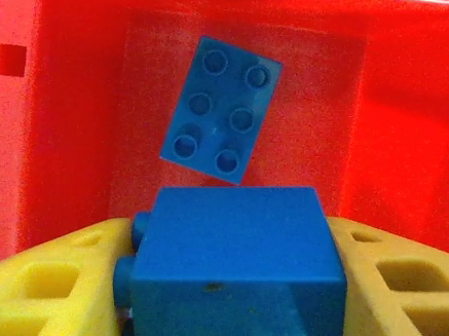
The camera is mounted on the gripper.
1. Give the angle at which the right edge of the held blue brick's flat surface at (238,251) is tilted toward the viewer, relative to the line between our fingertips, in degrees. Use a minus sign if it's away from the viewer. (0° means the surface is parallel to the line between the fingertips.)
-2
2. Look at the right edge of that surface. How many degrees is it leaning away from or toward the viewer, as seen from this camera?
3° away from the viewer
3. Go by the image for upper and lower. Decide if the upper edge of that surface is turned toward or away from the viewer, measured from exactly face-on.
Away from the viewer
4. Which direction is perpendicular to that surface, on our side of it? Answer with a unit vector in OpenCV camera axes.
x=0.02, y=-0.86, z=-0.50
